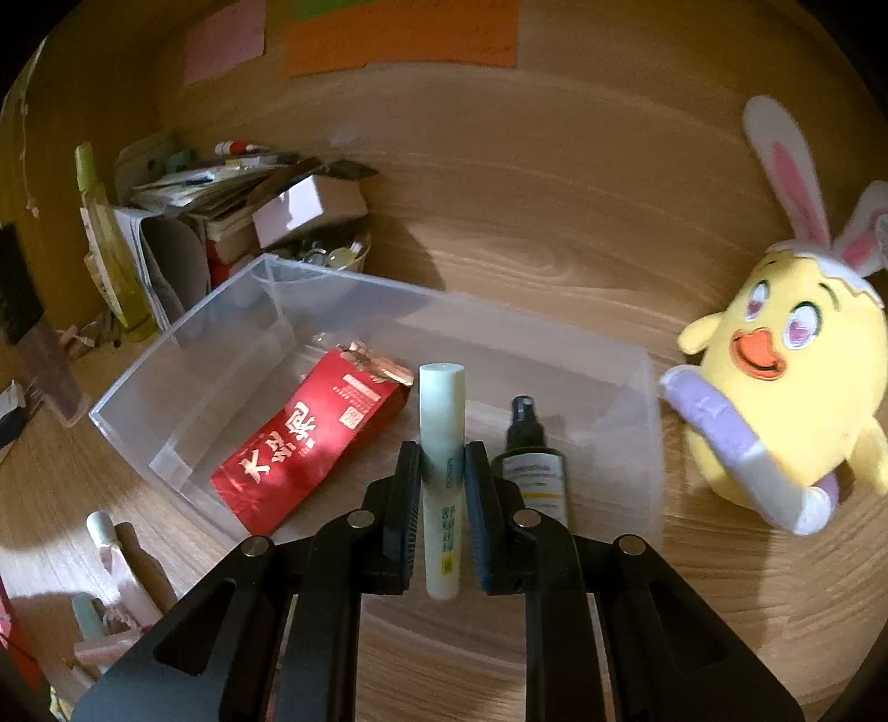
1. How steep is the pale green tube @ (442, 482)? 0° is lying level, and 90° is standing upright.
54°
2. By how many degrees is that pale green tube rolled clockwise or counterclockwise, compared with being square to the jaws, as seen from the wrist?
1° counterclockwise
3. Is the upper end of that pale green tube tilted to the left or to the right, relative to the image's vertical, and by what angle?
1° to the left
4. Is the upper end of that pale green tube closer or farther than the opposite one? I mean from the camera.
closer
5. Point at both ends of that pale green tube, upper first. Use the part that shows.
(440, 363) and (444, 600)
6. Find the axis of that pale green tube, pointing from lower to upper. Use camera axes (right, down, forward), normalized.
[-0.01, -0.99, -0.14]
